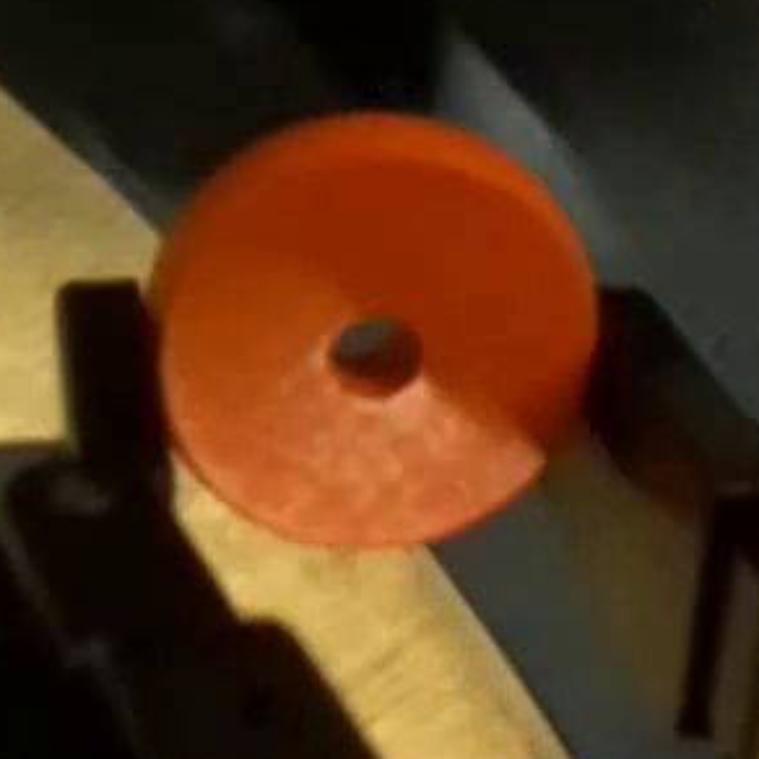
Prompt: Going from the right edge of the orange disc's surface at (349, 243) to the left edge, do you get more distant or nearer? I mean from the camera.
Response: Nearer.

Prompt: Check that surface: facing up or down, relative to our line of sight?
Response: Down.

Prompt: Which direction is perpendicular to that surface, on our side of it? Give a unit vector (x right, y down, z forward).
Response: [0.17, 0.36, -0.92]

